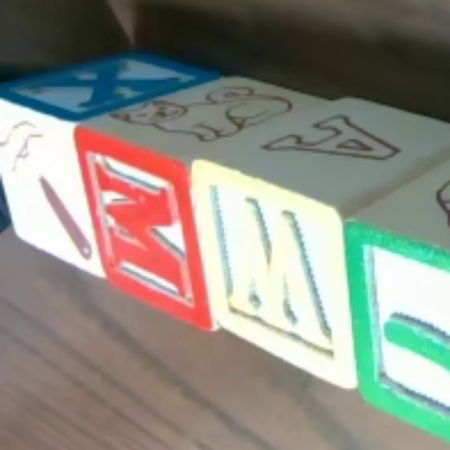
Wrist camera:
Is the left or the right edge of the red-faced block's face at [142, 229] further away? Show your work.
Normal (right, down, forward): x=-0.78, y=0.37, z=-0.51
Result: left
